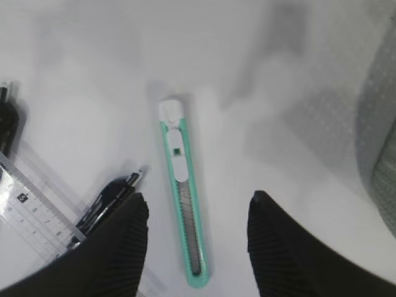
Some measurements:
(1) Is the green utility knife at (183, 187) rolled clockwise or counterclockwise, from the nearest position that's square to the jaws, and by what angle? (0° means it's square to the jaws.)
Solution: 8° counterclockwise
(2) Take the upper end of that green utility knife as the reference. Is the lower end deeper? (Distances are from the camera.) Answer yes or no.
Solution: yes
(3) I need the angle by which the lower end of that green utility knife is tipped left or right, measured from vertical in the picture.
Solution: 10° right
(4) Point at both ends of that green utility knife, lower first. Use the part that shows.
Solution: (200, 287) and (168, 96)
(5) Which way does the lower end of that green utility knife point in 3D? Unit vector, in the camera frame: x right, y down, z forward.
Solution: x=0.14, y=0.94, z=0.30
